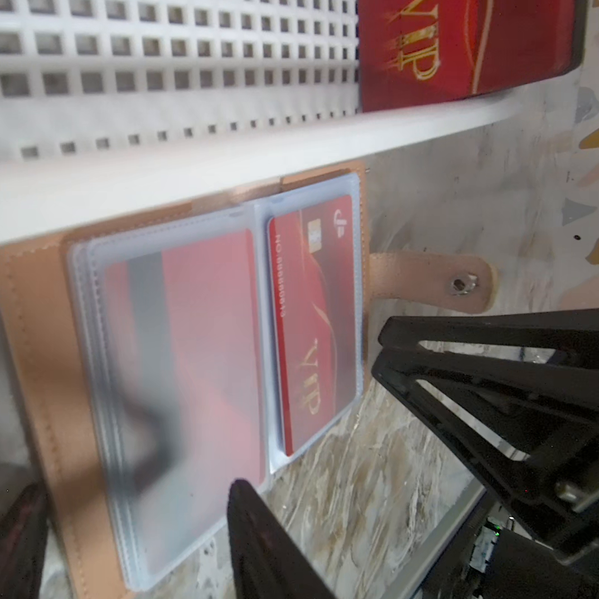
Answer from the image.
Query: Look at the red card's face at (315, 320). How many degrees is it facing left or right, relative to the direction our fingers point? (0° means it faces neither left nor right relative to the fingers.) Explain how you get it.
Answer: Normal (right, down, forward): [0.85, 0.12, -0.51]
Fingers: [-0.35, -0.47, 0.81]
Result: right by 37°
